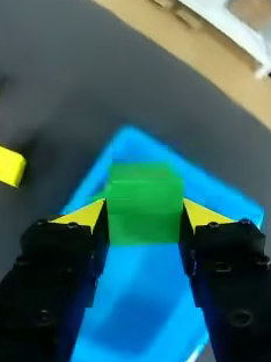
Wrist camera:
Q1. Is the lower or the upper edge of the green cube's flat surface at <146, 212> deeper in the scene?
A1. lower

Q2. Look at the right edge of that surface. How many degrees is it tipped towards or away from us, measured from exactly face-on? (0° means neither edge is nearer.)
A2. 0°

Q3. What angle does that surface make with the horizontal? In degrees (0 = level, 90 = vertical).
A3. 37°

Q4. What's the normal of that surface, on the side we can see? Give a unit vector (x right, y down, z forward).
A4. x=-0.04, y=0.43, z=-0.90

